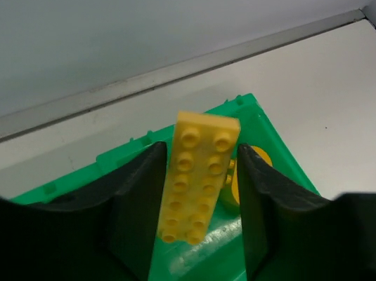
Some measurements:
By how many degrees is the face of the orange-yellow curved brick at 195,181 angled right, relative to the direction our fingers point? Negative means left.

4

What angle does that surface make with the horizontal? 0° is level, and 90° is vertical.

54 degrees.

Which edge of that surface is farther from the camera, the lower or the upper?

The lower edge.

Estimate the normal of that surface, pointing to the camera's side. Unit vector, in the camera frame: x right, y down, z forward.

[-0.01, 0.51, -0.86]

